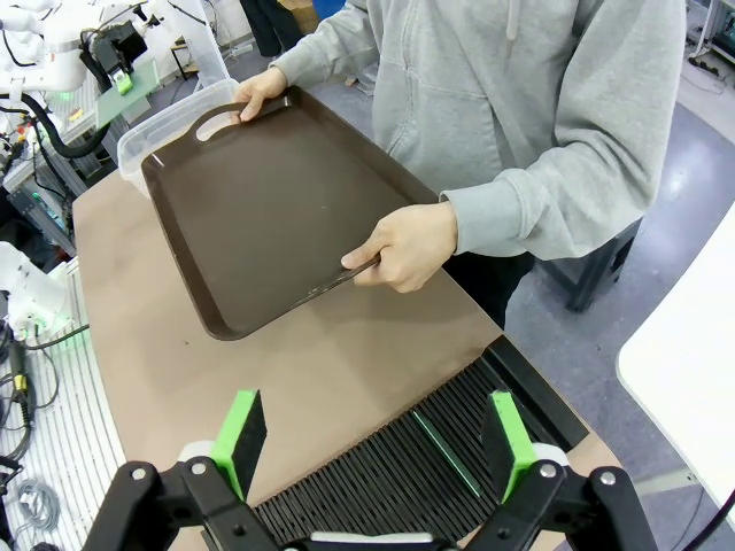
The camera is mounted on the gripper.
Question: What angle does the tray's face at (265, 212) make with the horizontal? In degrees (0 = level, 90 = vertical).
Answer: 7°.

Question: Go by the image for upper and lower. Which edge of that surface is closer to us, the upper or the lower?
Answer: Lower.

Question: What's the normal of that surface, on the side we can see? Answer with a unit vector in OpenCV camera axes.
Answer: [-0.02, -0.55, -0.83]

